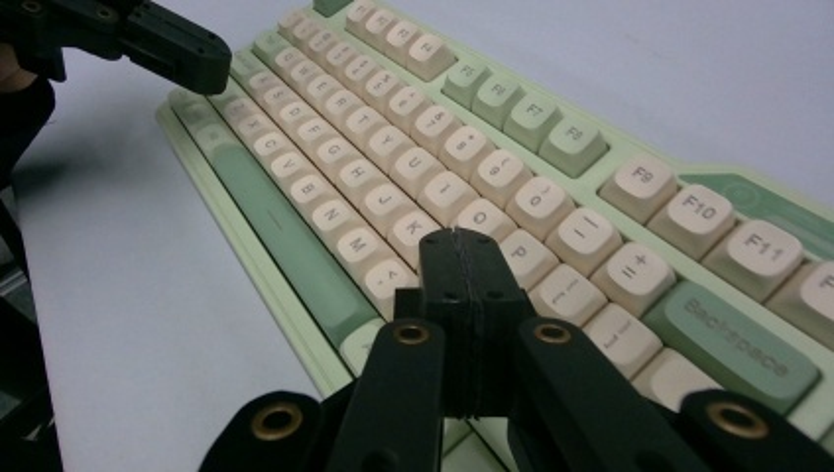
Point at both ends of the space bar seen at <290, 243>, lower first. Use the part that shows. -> <357, 331> and <220, 148>
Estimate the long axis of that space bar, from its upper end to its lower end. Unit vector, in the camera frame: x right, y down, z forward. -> (0.61, 0.60, -0.52)
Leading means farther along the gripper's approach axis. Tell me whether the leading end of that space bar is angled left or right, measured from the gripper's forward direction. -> Left
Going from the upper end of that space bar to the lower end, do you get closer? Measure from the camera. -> Yes
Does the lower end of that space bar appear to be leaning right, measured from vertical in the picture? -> Yes
